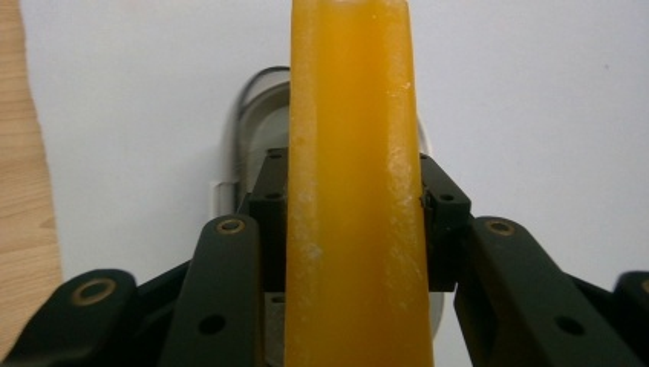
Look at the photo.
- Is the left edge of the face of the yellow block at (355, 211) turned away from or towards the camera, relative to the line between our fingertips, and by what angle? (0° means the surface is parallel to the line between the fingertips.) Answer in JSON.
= {"direction": "none", "degrees": 0}
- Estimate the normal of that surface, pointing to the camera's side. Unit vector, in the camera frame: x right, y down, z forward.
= (0.00, -0.21, -0.98)
